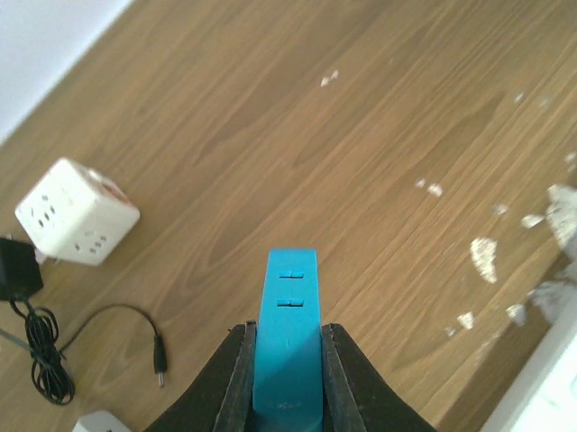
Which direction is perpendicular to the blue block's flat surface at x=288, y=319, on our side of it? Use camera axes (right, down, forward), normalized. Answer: x=-0.03, y=-0.86, z=-0.50
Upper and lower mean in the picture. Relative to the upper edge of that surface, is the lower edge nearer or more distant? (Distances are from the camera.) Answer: nearer
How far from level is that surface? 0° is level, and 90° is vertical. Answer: 44 deg
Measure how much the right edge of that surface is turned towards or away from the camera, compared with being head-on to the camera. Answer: towards the camera by 2 deg
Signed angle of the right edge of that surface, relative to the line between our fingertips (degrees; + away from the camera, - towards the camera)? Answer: -1
